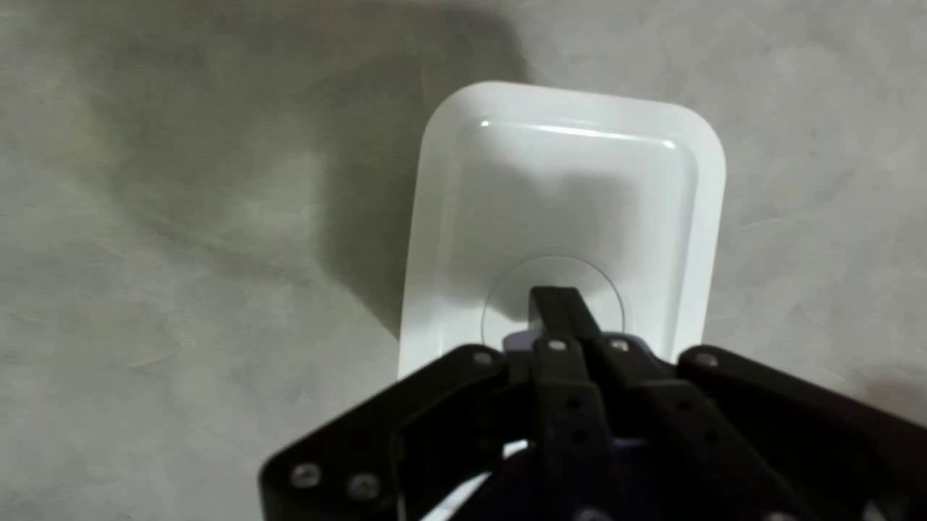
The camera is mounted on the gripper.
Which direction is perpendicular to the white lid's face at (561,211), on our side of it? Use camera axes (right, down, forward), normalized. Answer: (0.04, 0.18, -0.98)
